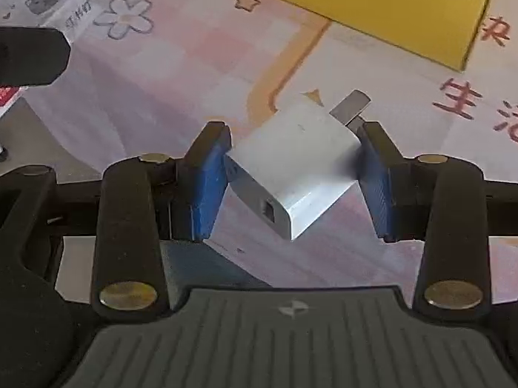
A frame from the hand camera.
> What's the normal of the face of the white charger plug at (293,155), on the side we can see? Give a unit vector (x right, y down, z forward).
x=-0.04, y=-0.44, z=-0.90
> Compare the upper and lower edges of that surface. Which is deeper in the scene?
the upper edge
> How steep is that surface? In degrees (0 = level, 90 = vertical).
1 degree
